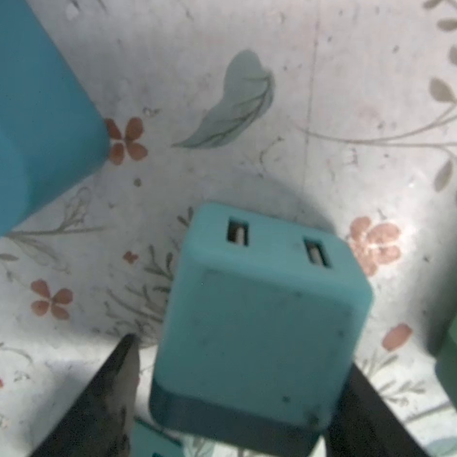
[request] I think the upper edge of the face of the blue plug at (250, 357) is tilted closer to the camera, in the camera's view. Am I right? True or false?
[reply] true
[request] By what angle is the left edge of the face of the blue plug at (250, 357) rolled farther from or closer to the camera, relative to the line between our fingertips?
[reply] farther by 3 deg
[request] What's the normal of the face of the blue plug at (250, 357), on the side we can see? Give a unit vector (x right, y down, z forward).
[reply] [-0.03, 0.39, -0.92]
